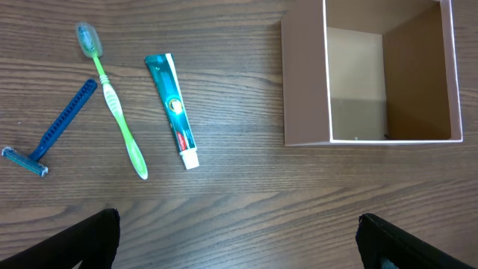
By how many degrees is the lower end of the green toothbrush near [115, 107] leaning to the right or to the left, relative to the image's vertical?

Right by 22 degrees

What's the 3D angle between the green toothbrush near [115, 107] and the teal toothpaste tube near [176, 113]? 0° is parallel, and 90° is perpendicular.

7 degrees

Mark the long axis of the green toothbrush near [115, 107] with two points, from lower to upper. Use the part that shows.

[145, 179] and [81, 22]

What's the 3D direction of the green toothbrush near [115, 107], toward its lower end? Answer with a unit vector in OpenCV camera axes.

(0.37, 0.93, 0.02)

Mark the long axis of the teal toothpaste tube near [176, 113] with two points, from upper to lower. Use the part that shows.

[157, 54] and [193, 168]

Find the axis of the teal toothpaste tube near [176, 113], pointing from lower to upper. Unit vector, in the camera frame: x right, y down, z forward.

(-0.31, -0.95, 0.08)

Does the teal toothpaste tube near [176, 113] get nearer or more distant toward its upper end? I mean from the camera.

More distant

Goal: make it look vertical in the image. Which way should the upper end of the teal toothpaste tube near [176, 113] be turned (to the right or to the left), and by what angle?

Turn it right by 17 degrees

